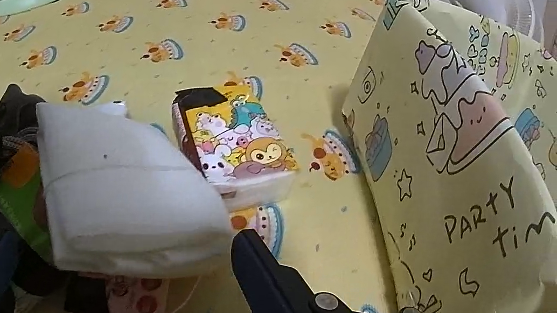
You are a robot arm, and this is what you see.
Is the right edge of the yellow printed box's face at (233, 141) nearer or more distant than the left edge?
More distant

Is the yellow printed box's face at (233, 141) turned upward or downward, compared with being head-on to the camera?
Up

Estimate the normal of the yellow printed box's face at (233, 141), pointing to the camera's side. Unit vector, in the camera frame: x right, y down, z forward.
[0.21, -0.64, -0.74]

